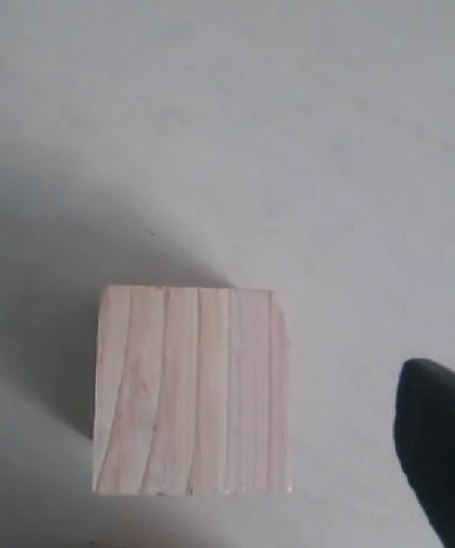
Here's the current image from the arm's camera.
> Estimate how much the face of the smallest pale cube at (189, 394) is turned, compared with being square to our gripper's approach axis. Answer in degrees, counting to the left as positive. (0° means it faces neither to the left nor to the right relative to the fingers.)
-6
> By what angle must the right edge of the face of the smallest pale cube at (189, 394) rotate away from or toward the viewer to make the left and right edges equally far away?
Turn it 9 degrees toward the viewer.
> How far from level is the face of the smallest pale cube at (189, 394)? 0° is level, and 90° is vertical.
2 degrees.
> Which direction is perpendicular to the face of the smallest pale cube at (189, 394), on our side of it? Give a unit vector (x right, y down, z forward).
[0.21, -0.07, -0.97]
